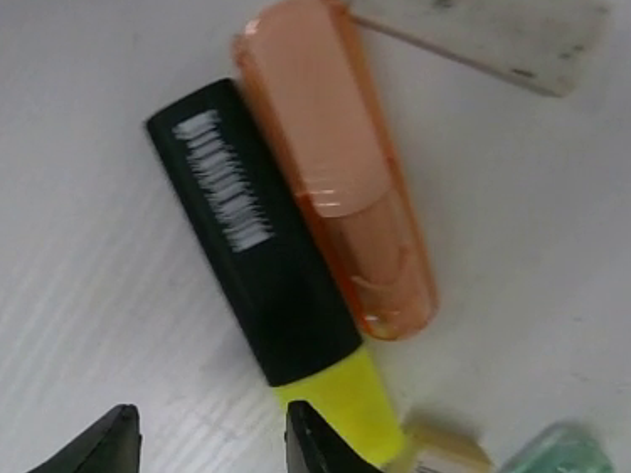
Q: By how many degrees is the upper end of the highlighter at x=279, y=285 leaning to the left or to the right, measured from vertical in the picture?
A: 29 degrees left.
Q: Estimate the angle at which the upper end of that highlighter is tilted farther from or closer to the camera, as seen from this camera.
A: 15 degrees closer.
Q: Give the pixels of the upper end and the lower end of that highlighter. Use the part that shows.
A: x=178, y=101 and x=379, y=466
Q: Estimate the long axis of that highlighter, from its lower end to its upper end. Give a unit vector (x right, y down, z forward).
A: x=-0.46, y=-0.87, z=-0.20
